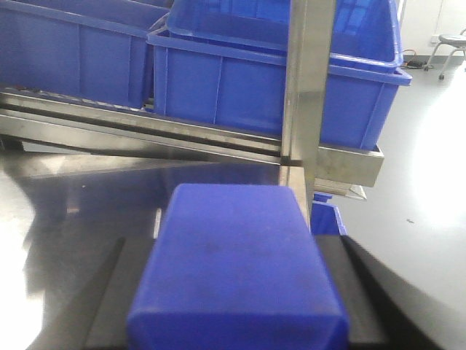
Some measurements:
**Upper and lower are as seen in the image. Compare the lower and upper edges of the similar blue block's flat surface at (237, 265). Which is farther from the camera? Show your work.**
Normal (right, down, forward): x=-0.02, y=-0.90, z=-0.43
Result: the upper edge

